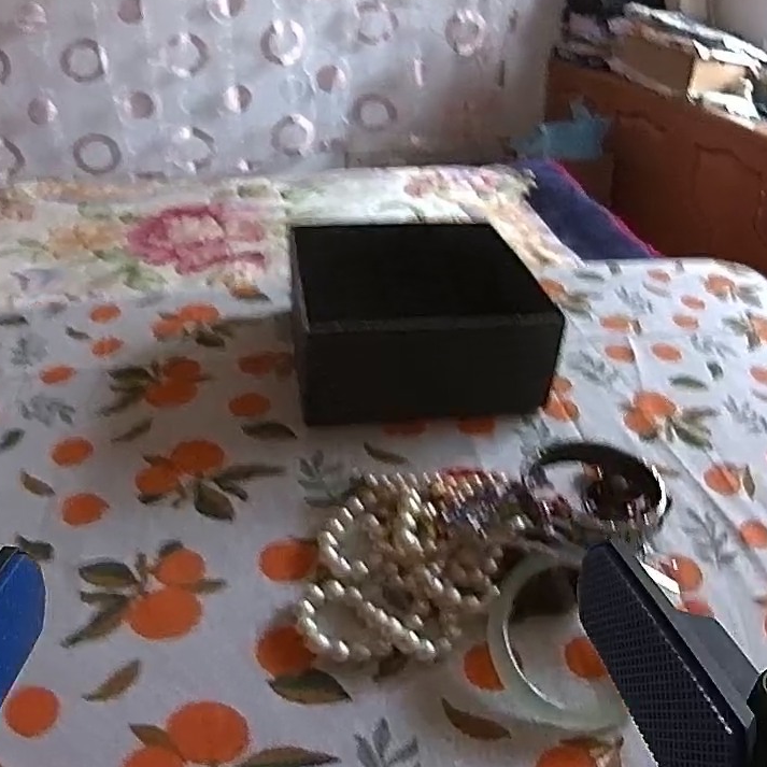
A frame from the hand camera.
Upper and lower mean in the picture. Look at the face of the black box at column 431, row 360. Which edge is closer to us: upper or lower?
upper
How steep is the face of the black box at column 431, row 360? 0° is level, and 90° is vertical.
89°
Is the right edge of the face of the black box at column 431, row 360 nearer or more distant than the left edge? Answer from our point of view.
more distant
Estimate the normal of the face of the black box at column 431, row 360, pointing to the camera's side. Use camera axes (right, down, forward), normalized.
[0.17, 0.59, -0.79]
